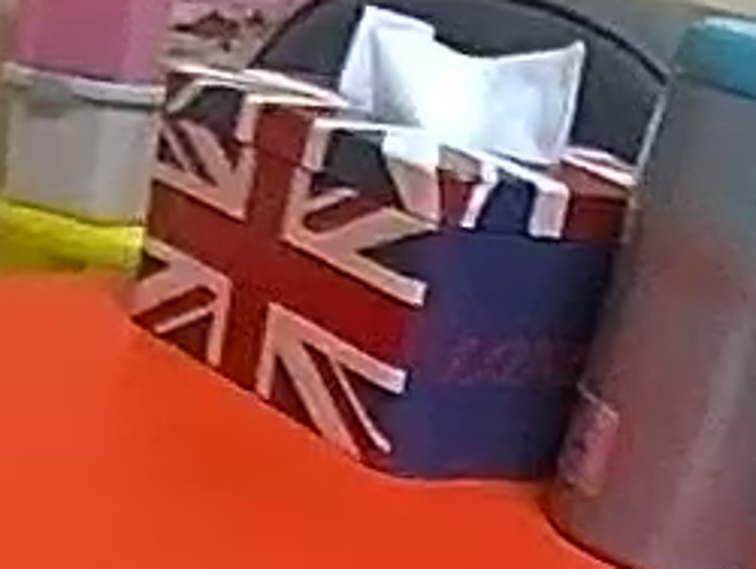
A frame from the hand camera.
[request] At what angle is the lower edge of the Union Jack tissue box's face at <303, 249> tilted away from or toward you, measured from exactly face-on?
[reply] toward by 3°
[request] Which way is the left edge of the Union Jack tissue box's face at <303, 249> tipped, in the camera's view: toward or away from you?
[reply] away
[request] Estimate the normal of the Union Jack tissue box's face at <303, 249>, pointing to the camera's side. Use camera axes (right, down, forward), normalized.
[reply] [-0.83, -0.03, -0.56]
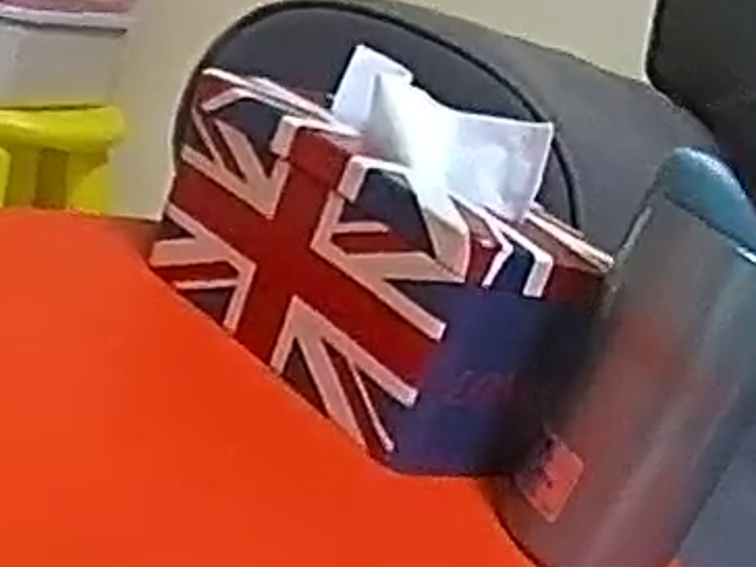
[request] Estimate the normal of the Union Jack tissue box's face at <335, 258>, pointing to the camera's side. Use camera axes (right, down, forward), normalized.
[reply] [-0.68, -0.07, -0.73]
